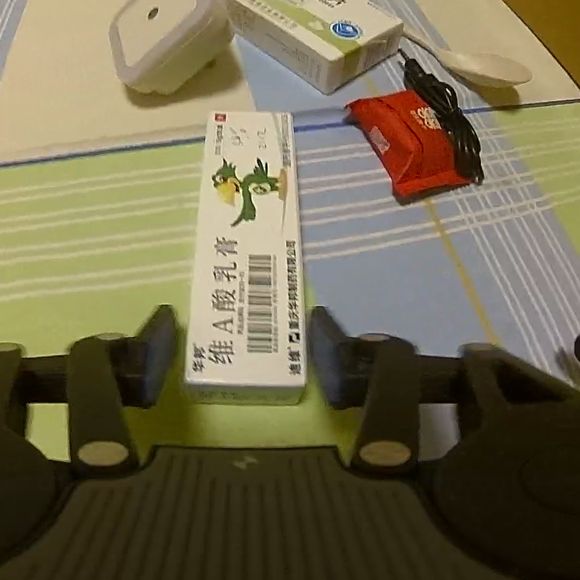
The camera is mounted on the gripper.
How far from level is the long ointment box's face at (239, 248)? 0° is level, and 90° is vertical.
5 degrees
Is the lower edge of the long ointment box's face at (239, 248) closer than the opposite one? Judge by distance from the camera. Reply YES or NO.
YES
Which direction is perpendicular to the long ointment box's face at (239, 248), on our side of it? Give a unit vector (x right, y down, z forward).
[0.09, -0.48, -0.87]
